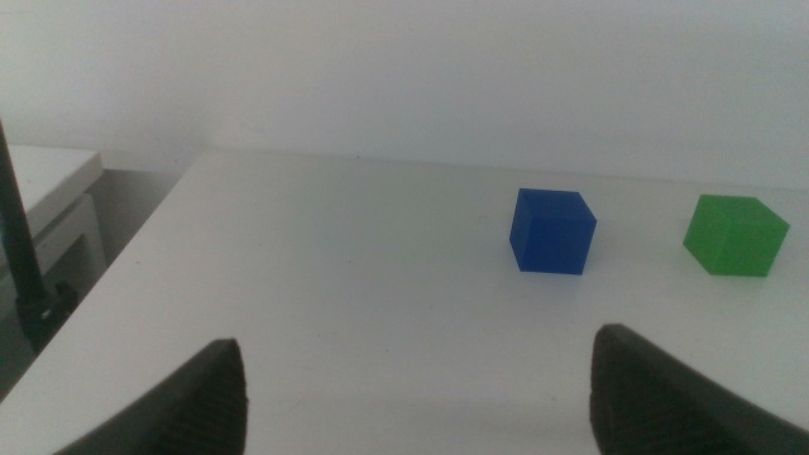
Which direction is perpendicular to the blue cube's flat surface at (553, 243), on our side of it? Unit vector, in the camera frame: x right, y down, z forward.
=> x=-0.06, y=0.52, z=-0.85
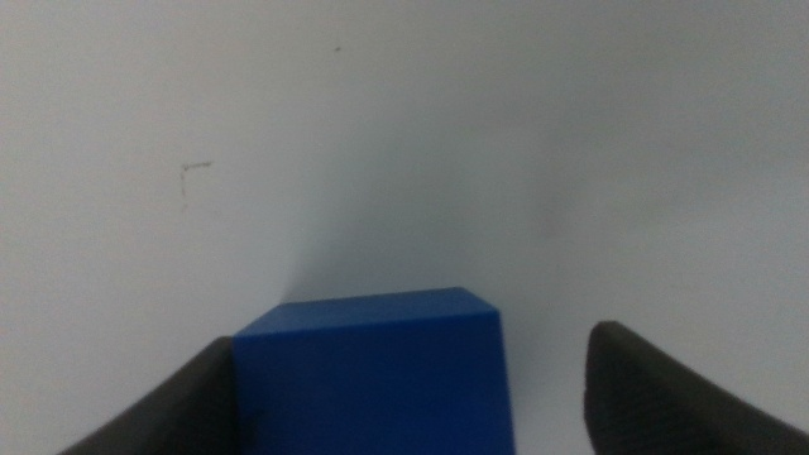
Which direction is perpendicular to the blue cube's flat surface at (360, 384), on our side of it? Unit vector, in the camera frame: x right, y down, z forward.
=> x=0.05, y=-0.05, z=-1.00
